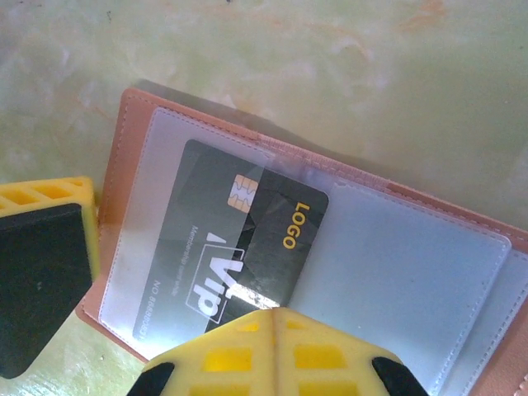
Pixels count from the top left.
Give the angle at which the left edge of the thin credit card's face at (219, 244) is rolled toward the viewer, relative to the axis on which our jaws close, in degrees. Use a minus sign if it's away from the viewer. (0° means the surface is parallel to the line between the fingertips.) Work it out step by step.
Normal (right, down, forward): (-0.33, 0.06, -0.94)
Line between the fingertips: (1.00, -0.03, -0.02)
Result: -18
